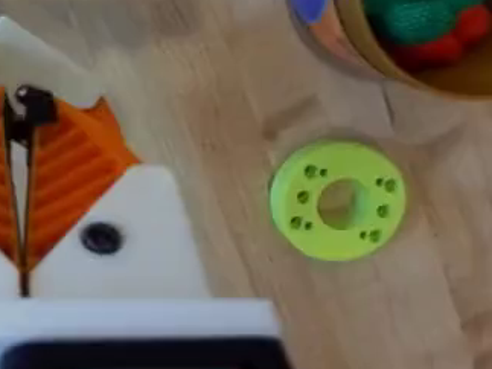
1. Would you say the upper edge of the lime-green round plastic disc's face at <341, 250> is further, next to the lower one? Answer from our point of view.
Nope.
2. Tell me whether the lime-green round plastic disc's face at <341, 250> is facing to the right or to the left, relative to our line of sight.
Right.
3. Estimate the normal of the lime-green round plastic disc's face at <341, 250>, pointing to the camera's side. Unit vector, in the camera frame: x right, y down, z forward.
x=0.37, y=0.27, z=-0.89
